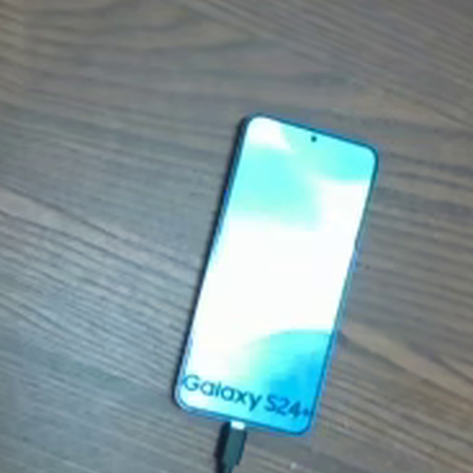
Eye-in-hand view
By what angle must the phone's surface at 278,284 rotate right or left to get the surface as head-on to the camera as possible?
Turn it 20° left.
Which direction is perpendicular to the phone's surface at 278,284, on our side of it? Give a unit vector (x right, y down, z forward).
x=0.30, y=-0.11, z=-0.95
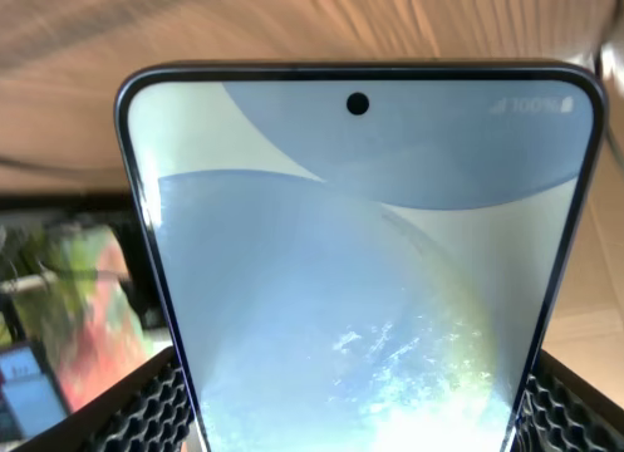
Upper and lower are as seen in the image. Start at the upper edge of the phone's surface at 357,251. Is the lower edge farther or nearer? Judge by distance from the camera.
Farther.
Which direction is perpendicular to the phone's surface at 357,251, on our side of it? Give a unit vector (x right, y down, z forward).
x=-0.09, y=0.44, z=-0.89
